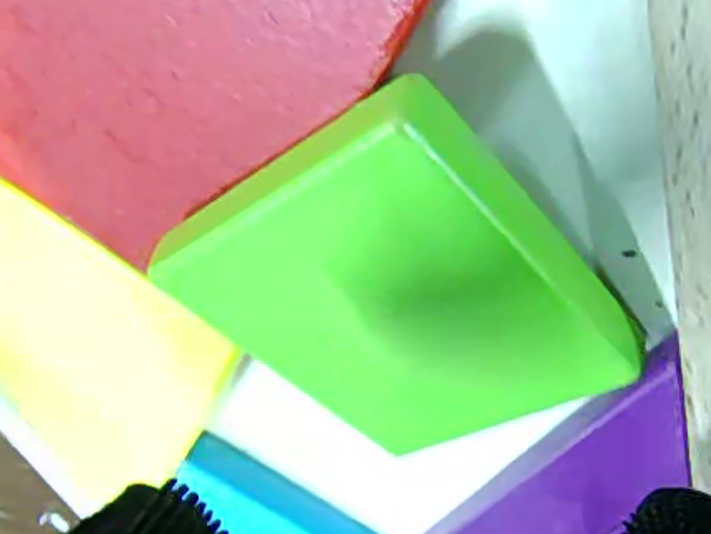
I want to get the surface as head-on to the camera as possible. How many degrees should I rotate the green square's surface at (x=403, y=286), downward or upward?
Turn it up by 44 degrees
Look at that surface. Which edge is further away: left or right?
Left
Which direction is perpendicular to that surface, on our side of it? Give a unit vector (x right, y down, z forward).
[-0.36, 0.65, -0.67]
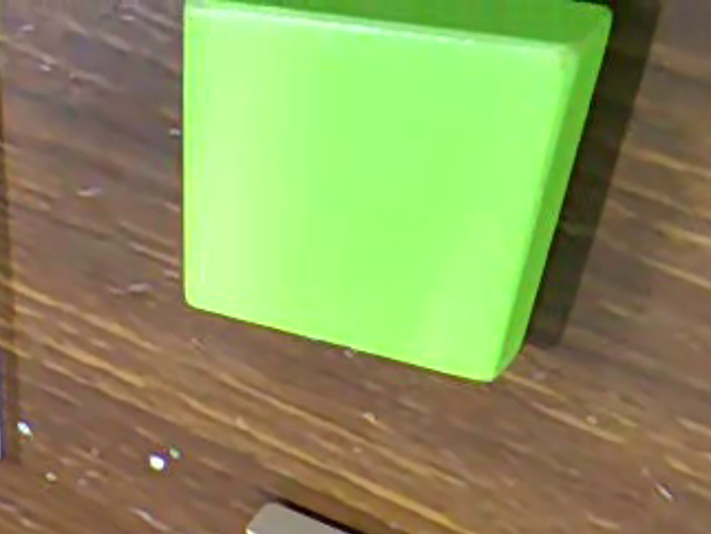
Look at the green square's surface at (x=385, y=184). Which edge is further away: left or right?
Left
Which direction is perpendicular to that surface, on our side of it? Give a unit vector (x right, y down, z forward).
[-0.44, 0.55, -0.70]
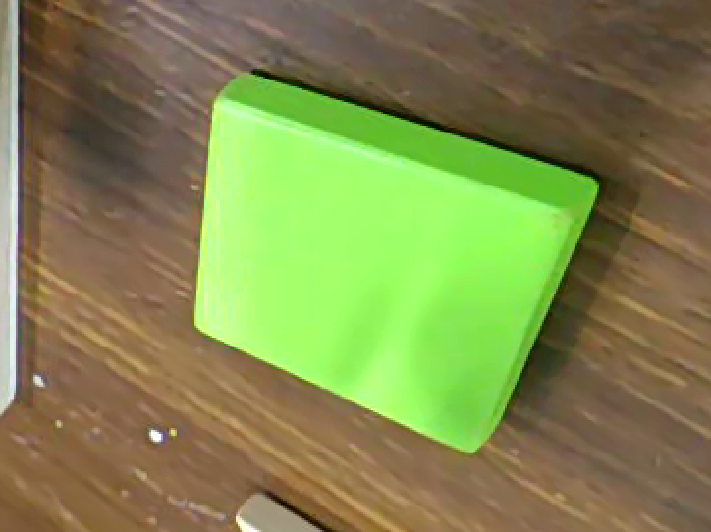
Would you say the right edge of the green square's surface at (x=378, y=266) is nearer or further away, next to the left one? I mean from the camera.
Nearer
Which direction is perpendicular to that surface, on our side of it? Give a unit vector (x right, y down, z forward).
[-0.46, 0.56, -0.69]
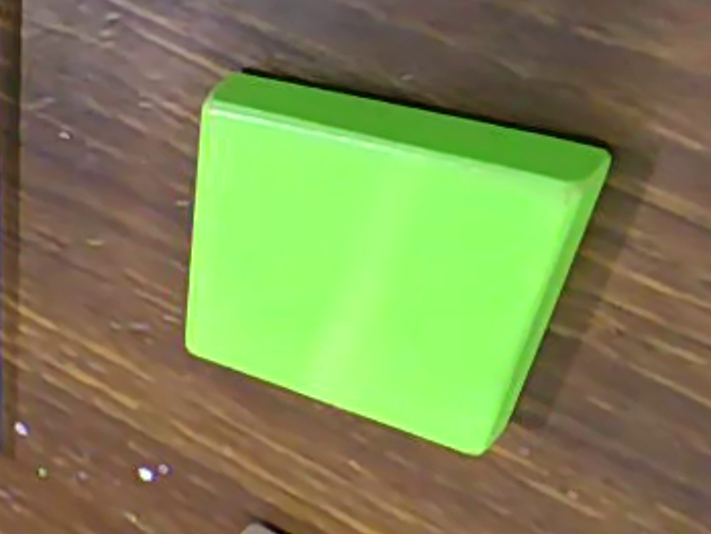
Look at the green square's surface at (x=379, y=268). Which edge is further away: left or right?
Left
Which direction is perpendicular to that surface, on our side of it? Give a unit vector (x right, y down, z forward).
[-0.43, 0.55, -0.71]
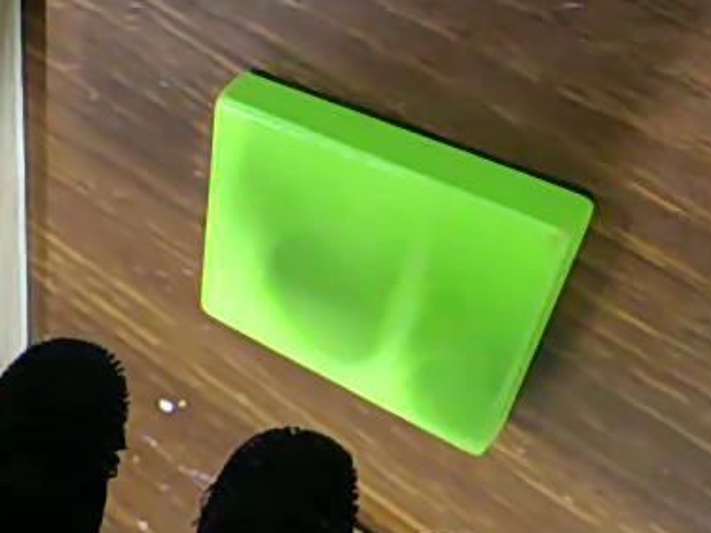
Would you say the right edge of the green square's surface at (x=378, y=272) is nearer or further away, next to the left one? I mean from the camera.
Nearer
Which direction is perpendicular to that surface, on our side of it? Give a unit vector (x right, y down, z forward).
[-0.47, 0.60, -0.65]
